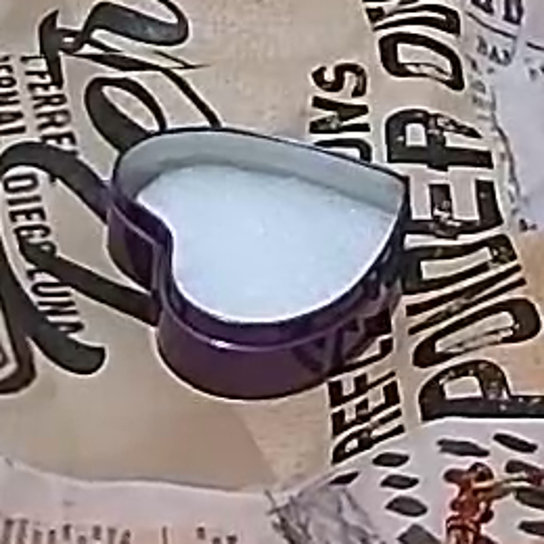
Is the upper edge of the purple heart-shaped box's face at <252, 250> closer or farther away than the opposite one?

Farther away

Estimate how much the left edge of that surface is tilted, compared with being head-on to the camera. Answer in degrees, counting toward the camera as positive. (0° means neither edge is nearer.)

4

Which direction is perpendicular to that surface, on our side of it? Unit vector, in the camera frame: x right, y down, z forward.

[0.06, -0.73, -0.69]

